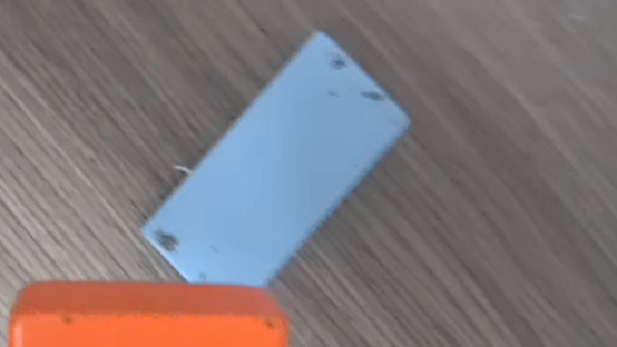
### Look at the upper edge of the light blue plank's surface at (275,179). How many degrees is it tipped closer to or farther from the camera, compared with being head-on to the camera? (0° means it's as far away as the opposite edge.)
6° farther from the camera.

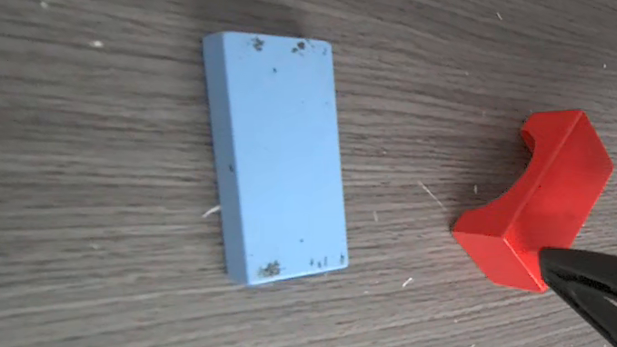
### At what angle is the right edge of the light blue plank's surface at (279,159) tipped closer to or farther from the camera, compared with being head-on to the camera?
22° farther from the camera.

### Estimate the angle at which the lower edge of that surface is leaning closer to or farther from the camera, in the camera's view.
2° closer to the camera.

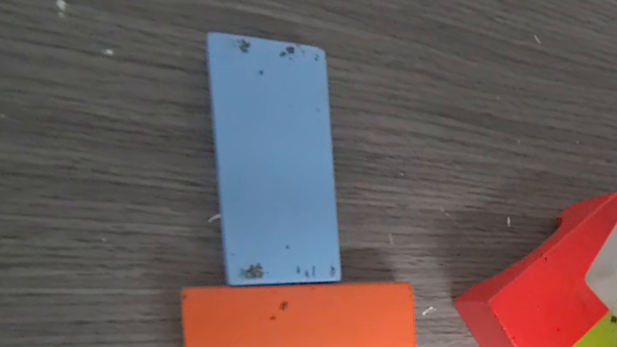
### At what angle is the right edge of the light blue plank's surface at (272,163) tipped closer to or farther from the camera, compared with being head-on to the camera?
5° farther from the camera.

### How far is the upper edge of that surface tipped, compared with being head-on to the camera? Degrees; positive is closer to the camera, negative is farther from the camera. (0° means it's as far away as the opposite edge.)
-11

